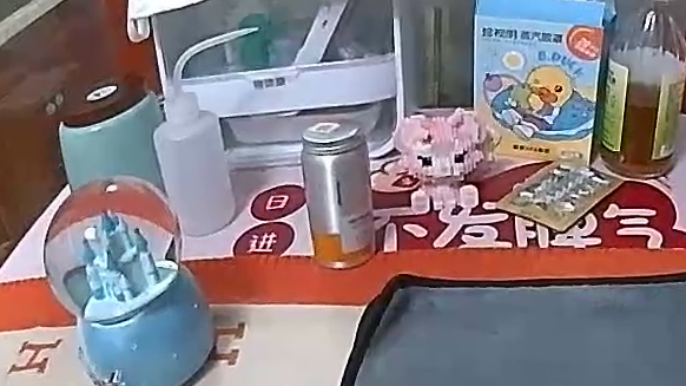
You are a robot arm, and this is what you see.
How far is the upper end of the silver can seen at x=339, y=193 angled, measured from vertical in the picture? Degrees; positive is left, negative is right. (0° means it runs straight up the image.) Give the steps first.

Ends: upper x=332, y=120; lower x=347, y=267
Result: 6

